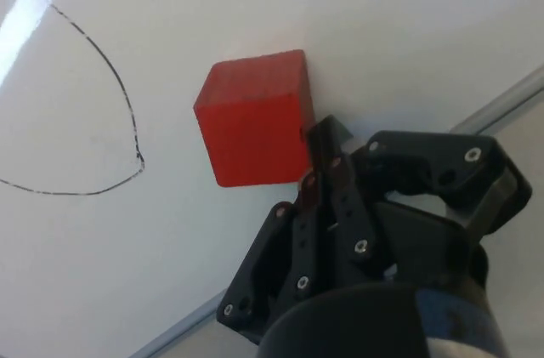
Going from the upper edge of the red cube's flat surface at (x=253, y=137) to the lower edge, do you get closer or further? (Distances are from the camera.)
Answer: further
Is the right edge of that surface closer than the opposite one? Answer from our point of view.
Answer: yes
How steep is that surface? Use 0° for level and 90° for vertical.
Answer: 3 degrees
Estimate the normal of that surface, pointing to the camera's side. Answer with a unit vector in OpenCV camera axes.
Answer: (-0.14, 0.58, -0.80)
